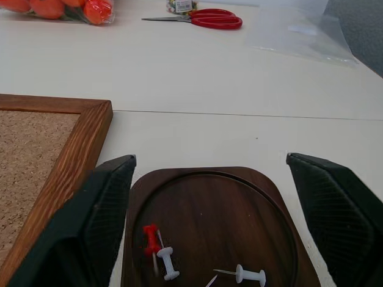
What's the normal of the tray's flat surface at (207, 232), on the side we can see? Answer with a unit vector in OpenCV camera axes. [0.09, -0.73, -0.68]
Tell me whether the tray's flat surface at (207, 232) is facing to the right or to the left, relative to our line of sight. Right.
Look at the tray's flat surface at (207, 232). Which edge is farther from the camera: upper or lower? Upper.
